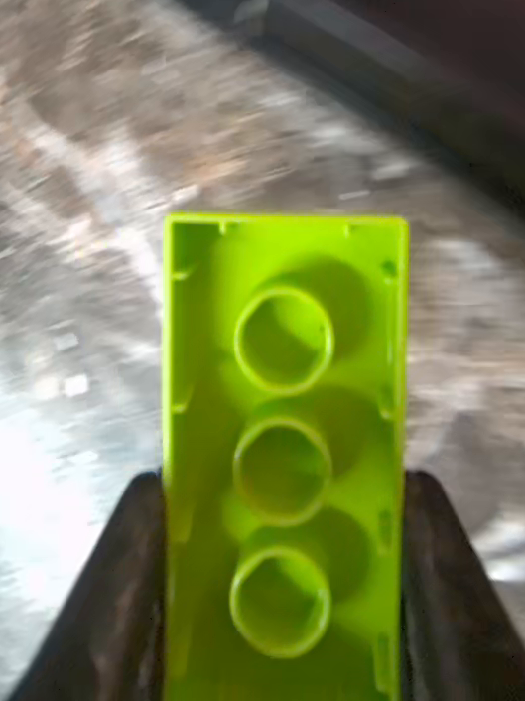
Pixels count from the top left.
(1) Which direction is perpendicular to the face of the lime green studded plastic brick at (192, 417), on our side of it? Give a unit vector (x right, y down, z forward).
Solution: [-0.05, 0.17, -0.98]
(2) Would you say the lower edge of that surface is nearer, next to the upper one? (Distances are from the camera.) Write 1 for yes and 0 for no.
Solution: 0
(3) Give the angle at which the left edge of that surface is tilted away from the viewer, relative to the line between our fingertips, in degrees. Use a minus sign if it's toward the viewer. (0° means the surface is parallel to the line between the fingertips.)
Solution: 3
